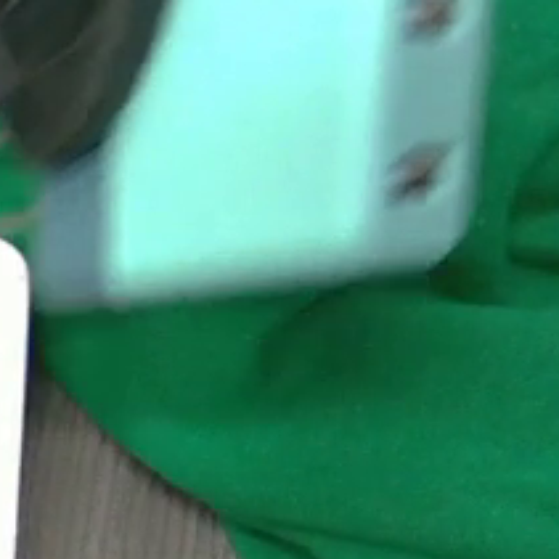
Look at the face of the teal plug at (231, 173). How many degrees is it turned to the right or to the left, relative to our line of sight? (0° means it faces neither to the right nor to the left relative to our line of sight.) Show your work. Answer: Normal (right, down, forward): x=-0.42, y=0.09, z=-0.90
Result: 27 degrees left.
